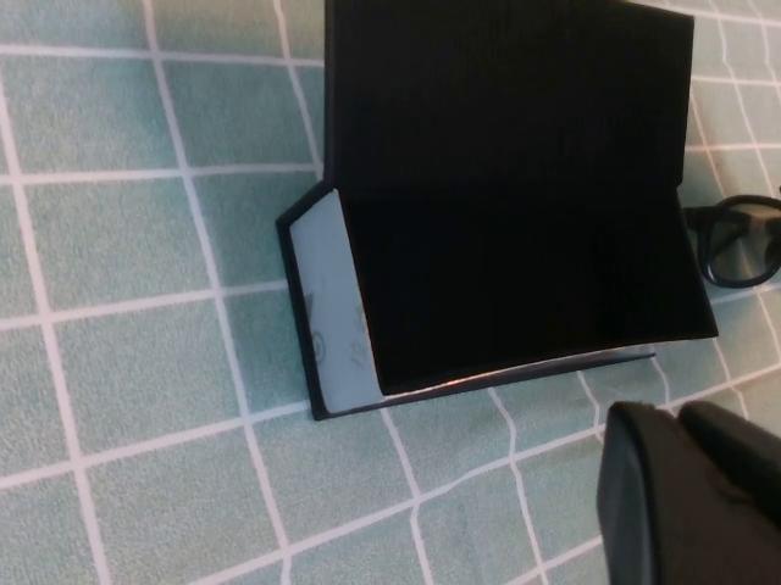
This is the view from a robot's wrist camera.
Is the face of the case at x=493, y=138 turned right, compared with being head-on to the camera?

Yep.

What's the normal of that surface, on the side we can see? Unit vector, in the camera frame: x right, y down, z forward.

x=0.55, y=0.08, z=-0.83

